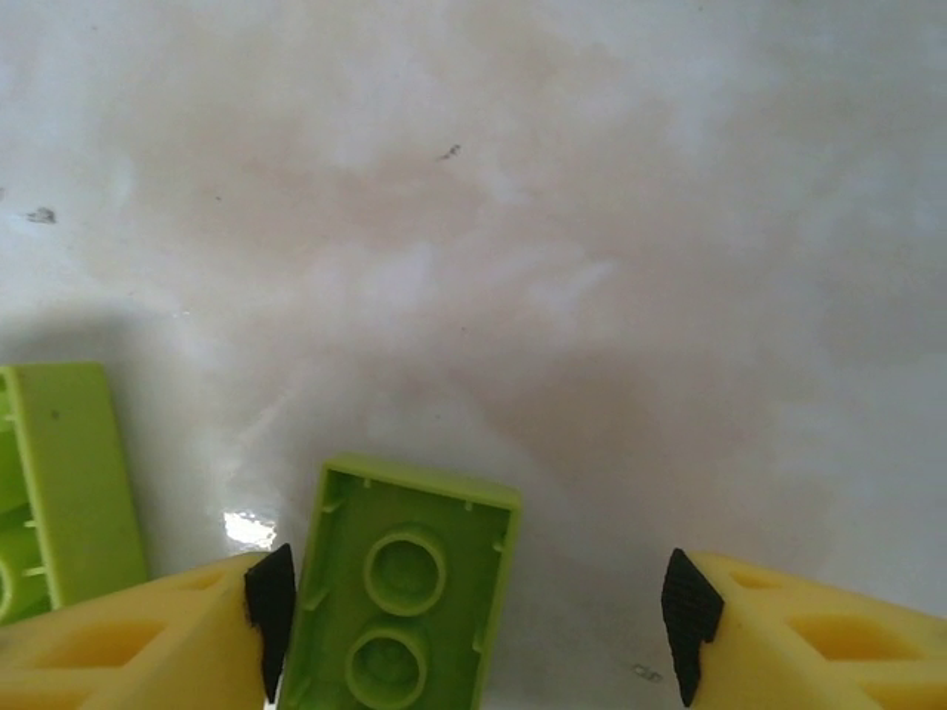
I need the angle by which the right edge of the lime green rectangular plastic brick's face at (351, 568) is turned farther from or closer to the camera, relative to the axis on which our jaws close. closer by 3°
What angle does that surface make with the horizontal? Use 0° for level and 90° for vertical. 2°
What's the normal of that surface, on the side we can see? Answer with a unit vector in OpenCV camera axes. (-0.06, 0.02, -1.00)
